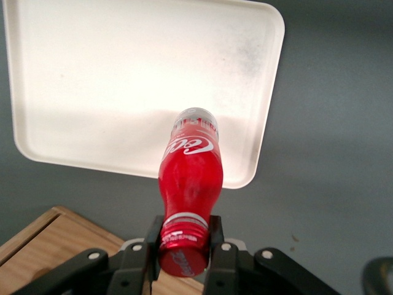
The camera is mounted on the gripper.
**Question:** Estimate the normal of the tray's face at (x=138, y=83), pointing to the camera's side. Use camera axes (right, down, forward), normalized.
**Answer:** x=-0.04, y=0.27, z=-0.96

